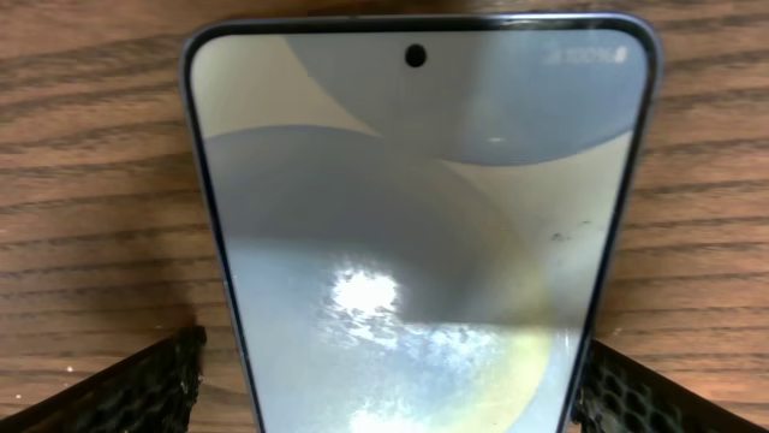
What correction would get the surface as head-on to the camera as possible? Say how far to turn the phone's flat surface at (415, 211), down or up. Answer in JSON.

{"turn": "up", "degrees": 24}

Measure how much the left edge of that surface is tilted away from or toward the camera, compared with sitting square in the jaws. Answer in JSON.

{"direction": "away", "degrees": 1}

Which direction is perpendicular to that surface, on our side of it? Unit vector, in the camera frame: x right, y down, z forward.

x=-0.03, y=0.42, z=-0.91

